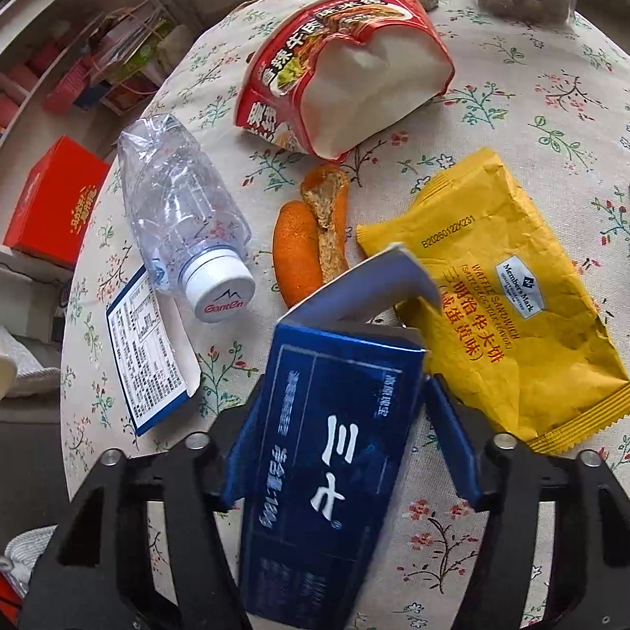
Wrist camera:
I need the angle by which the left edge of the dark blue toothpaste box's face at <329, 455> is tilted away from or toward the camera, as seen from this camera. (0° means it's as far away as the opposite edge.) 16° away
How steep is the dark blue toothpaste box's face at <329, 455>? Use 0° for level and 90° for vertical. 4°
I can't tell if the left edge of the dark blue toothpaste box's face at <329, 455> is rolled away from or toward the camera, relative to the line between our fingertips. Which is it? Away
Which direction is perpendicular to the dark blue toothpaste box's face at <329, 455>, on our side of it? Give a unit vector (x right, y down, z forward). (-0.31, -0.22, -0.93)
